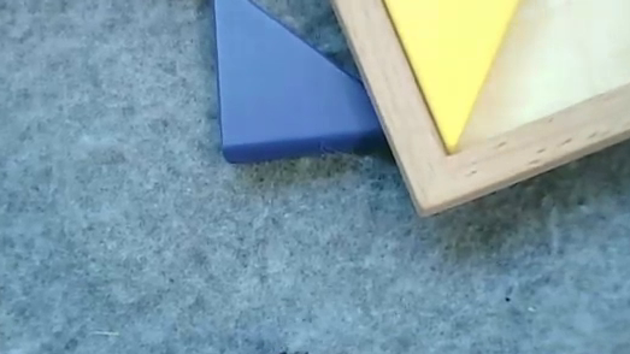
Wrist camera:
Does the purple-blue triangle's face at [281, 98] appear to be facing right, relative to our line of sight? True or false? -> false
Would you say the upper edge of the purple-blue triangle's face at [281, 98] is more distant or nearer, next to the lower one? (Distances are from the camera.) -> more distant
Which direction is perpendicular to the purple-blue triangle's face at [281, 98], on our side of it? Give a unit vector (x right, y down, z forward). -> x=-0.18, y=-0.26, z=-0.95
